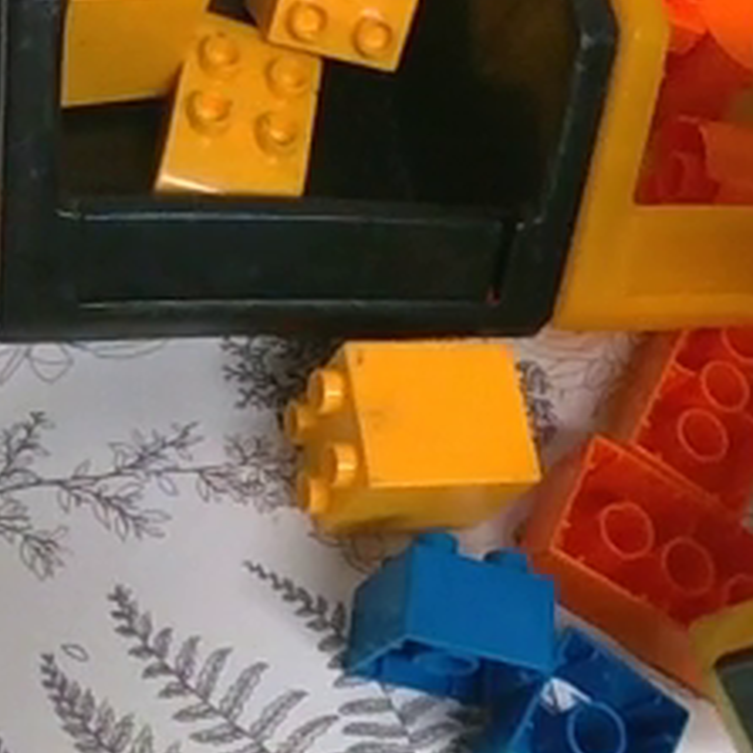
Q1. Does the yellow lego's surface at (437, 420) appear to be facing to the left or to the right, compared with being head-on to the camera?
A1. right

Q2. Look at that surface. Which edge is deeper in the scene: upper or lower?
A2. upper

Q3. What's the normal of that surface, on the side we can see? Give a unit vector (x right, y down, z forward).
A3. [0.36, -0.41, -0.84]

